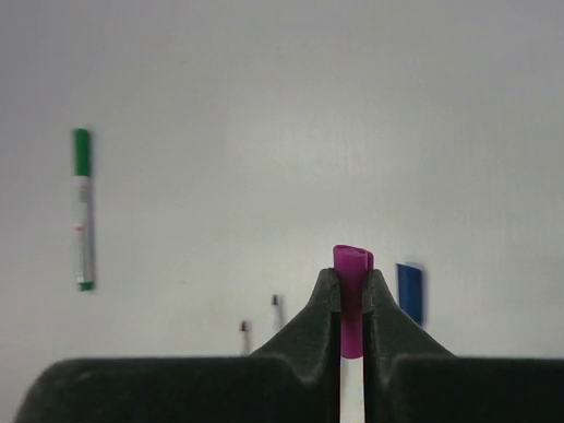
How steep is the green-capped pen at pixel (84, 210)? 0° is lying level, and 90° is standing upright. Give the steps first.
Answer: Ends: lower (86, 290); upper (82, 129)
Axis, upper to lower (right, down, forward): (0.05, 0.99, -0.12)
Up: (-0.56, -0.08, -0.82)
Result: 1 deg
